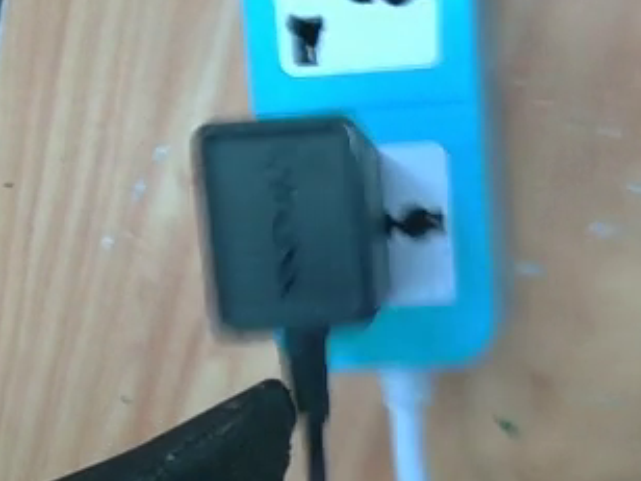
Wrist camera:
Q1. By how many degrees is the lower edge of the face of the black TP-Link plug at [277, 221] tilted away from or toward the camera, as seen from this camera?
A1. Away from the camera by 3 deg

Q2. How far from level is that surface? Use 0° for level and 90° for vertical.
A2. 4 deg

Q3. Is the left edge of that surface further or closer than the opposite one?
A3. Further

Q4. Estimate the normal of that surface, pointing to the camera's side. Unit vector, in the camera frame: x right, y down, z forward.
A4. x=-0.27, y=0.07, z=-0.96

